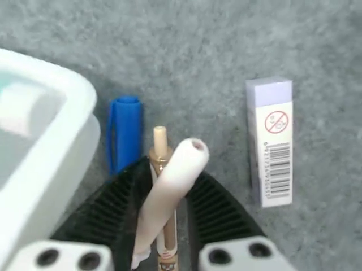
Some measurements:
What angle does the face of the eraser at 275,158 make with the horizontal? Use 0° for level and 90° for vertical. 4°.
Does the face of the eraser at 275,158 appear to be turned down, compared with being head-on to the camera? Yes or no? Yes.
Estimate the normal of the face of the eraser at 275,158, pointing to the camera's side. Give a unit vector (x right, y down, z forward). (0.03, 0.40, -0.92)
